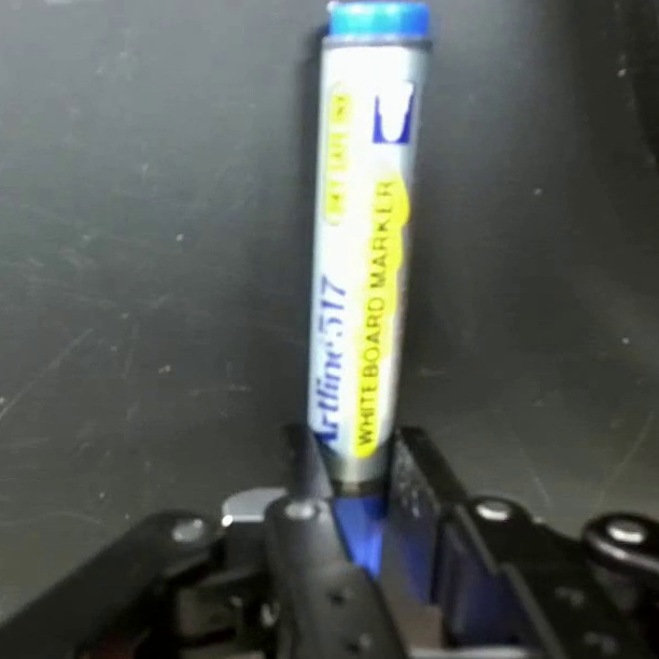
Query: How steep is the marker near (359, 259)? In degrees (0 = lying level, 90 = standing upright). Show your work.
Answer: Ends: upper (373, 0); lower (346, 491)
Axis, lower to upper (right, down, forward): (0.03, -0.95, -0.32)
Up: (0.15, 0.31, -0.94)
Result: 0 degrees
